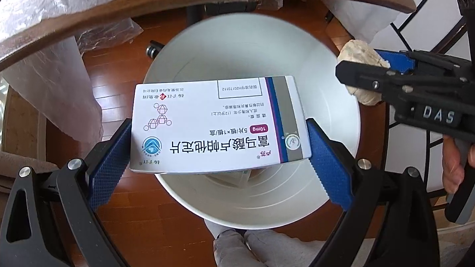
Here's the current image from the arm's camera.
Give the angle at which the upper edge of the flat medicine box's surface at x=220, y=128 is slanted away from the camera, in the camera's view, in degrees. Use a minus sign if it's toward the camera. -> 15
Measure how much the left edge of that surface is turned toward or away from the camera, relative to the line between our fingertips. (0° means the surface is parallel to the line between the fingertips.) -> 0°
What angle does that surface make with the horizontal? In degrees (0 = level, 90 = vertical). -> 4°
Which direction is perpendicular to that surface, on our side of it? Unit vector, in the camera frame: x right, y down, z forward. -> [0.10, -0.23, -0.97]
